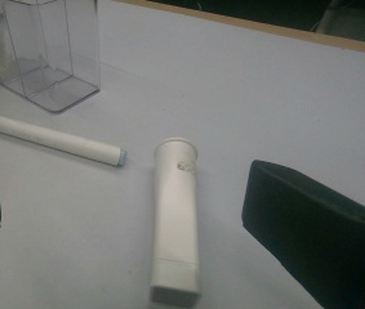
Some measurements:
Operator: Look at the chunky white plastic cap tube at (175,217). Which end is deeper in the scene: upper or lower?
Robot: The upper end.
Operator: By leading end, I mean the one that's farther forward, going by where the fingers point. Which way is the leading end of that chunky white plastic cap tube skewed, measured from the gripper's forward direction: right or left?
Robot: Right.
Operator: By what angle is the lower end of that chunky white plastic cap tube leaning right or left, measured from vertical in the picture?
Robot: Right by 1°.
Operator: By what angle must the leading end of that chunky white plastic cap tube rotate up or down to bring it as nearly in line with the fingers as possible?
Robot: Turn it down by 27°.
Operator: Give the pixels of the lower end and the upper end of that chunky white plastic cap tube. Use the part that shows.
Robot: (177,306) and (174,138)
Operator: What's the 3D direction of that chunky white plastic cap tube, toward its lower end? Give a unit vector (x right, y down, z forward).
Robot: (0.03, 0.69, -0.72)
